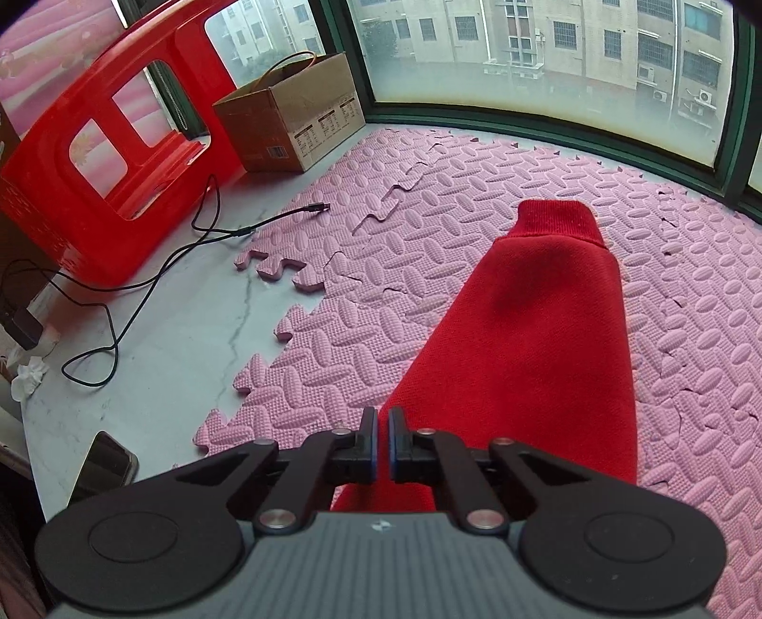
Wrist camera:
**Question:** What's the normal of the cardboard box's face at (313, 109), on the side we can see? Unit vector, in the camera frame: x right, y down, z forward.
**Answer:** x=0.83, y=0.29, z=-0.48

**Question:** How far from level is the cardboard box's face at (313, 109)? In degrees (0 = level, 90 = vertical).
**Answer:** 90 deg

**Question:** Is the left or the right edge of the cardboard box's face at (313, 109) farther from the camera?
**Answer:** The right edge

